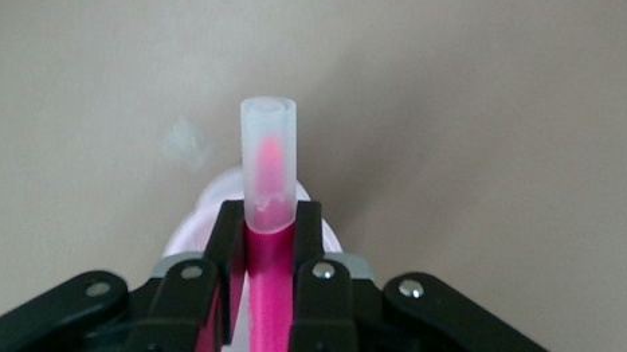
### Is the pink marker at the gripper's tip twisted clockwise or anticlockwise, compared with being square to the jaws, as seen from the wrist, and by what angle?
Clockwise by 2 degrees.

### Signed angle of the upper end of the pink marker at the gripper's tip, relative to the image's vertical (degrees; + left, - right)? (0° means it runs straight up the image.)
-1

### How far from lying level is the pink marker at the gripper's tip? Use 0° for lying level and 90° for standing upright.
7 degrees.

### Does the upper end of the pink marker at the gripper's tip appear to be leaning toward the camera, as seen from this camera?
Yes.

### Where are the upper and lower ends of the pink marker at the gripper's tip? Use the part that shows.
(271,97) and (268,351)

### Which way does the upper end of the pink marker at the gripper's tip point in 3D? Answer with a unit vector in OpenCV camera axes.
(0.02, -0.95, -0.31)

